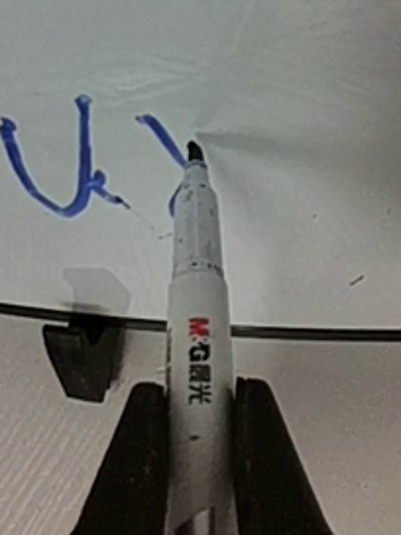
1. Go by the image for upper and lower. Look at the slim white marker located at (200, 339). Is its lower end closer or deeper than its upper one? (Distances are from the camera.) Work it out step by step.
Ends: lower (204, 534); upper (197, 144)
Axis, upper to lower (right, down, forward): [0.01, 0.72, -0.69]
Result: Closer.
